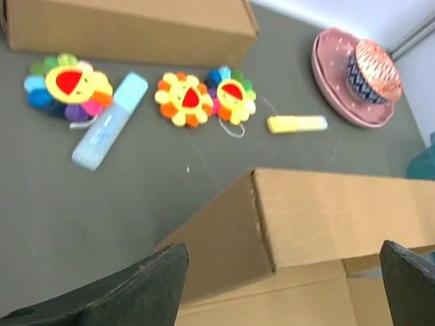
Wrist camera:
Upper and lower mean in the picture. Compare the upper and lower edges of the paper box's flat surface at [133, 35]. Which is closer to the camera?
Upper.
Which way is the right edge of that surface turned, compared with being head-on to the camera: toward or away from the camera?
Away.
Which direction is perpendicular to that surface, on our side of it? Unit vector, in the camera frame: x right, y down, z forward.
[0.37, 0.84, -0.39]
